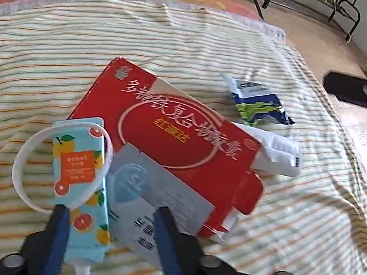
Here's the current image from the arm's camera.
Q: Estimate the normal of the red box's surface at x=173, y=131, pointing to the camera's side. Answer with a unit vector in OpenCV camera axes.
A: [0.19, -0.28, -0.94]
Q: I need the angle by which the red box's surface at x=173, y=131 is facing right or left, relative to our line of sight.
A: 9 degrees right.
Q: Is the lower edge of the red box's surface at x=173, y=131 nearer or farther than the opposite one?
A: Nearer.
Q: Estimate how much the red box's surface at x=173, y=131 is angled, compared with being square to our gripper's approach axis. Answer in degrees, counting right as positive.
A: -6
